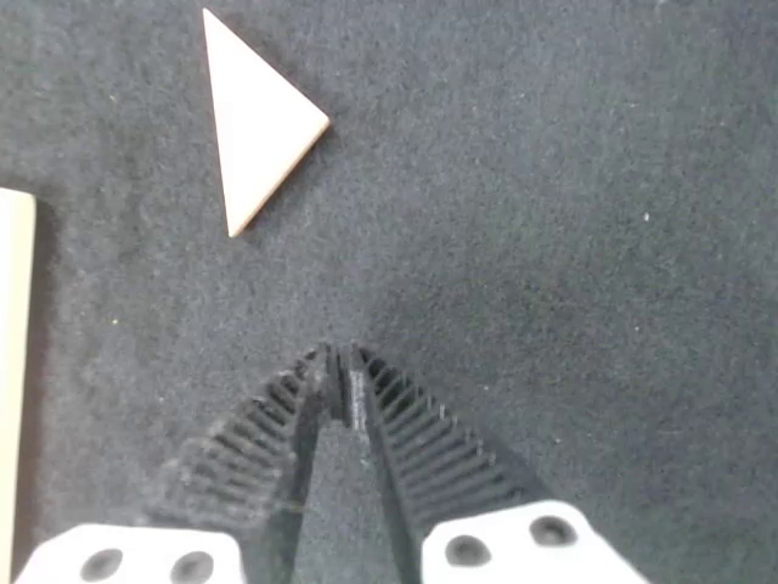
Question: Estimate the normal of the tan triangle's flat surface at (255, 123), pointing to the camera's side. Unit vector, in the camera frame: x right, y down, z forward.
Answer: (0.03, 0.19, -0.98)

